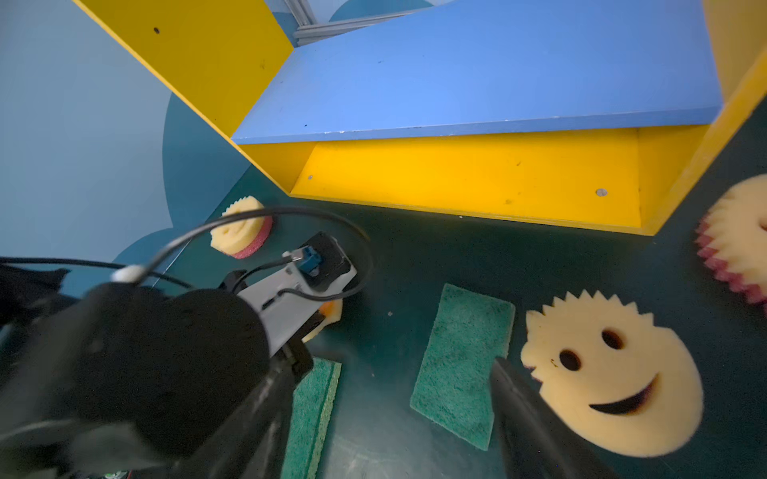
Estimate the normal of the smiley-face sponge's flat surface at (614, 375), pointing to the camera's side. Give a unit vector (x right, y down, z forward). (-0.38, -0.45, -0.81)
